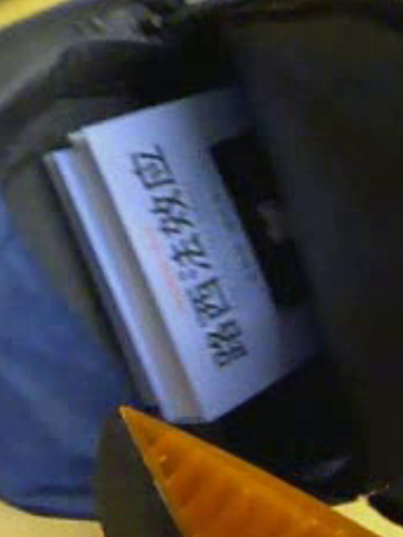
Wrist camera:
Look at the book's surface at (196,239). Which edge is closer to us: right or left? The left edge.
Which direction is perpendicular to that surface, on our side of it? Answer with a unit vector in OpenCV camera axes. x=0.49, y=-0.04, z=-0.87
